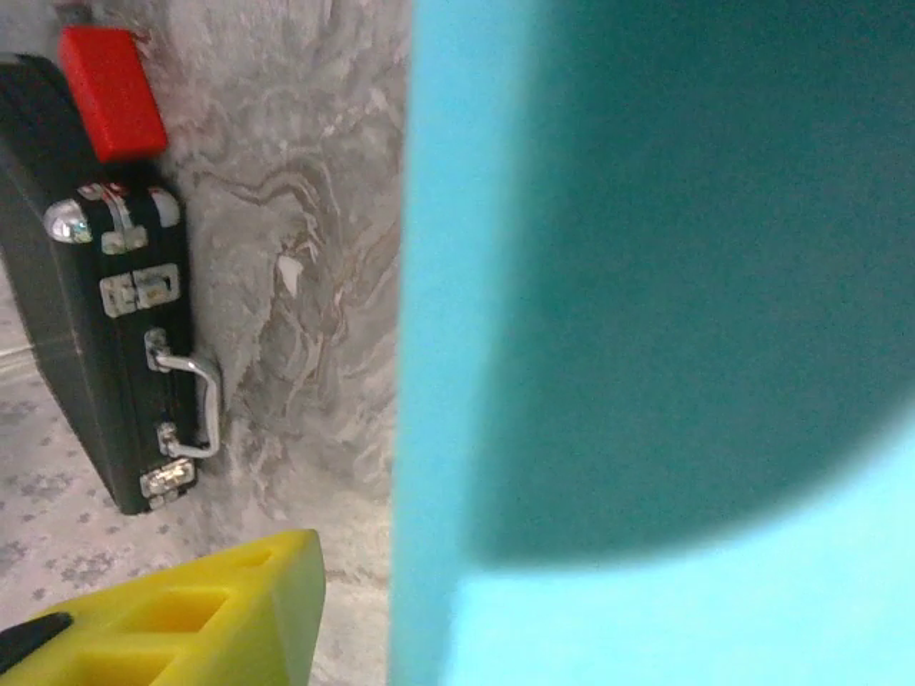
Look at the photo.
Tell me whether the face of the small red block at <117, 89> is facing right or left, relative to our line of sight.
right
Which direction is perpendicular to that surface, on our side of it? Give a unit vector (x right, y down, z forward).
(0.65, 0.01, -0.76)
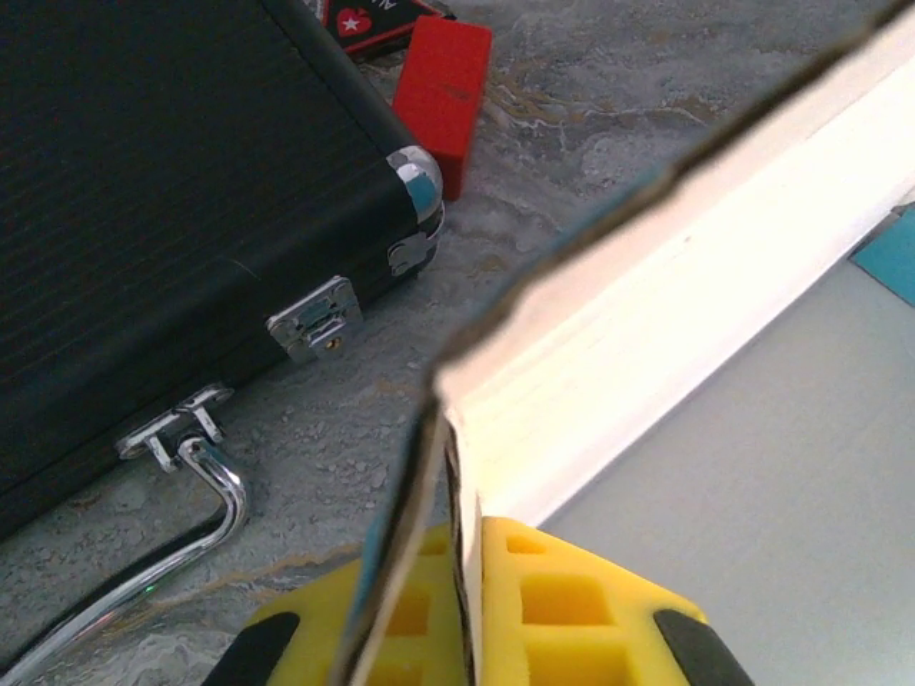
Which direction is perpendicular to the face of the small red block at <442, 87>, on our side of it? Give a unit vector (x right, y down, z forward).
(0.08, -0.28, -0.96)
